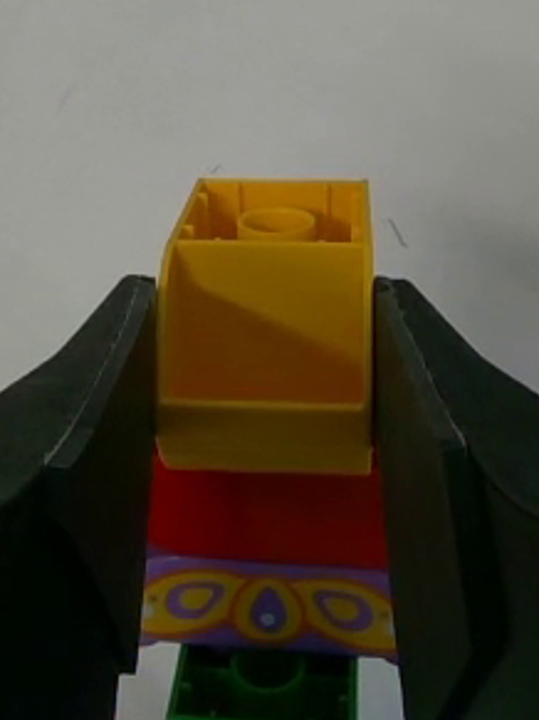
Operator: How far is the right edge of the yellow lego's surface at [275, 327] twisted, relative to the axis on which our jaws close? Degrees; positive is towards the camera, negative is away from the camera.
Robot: 2
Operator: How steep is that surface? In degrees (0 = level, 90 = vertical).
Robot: 28°.
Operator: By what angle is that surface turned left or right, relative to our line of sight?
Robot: Left by 3°.
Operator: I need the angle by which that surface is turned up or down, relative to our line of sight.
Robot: Up by 14°.
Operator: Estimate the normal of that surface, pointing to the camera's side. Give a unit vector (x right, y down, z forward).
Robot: (-0.05, -0.20, -0.98)
